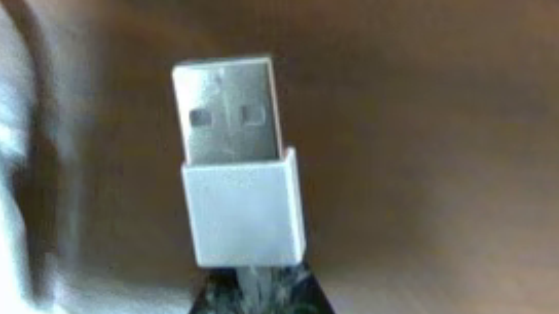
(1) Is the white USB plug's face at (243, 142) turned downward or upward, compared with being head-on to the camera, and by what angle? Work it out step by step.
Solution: Normal (right, down, forward): (-0.07, 0.19, -0.98)
Result: down by 10 degrees
